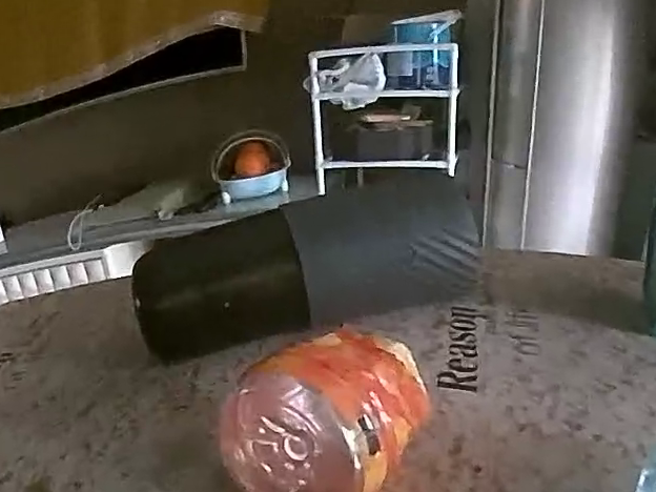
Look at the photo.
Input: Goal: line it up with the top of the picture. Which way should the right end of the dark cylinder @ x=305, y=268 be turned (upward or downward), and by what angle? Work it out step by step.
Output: Ends: right x=478, y=231; left x=137, y=323
Result: Turn it down by 15°
